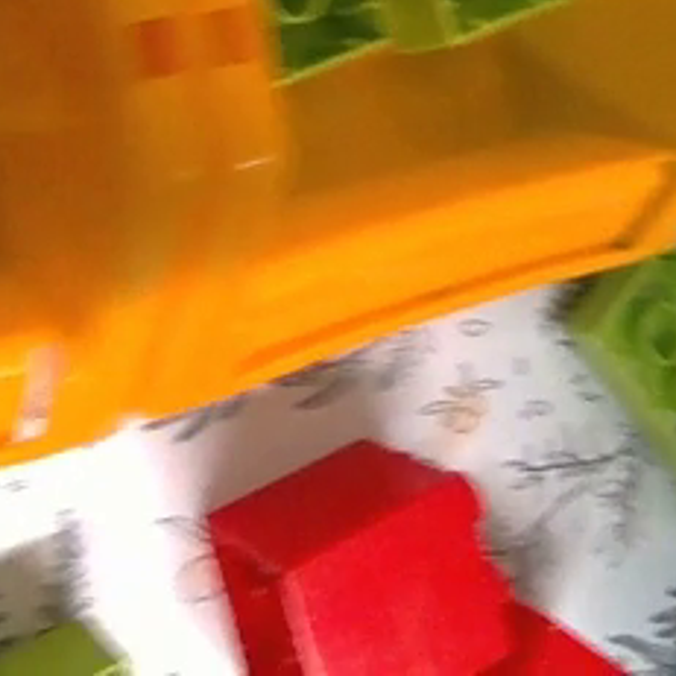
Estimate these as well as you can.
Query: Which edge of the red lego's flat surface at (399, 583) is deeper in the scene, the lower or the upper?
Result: lower
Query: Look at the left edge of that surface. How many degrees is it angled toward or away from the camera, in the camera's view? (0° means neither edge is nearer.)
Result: 35° toward
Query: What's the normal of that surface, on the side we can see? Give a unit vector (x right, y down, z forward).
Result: [0.52, 0.11, -0.85]
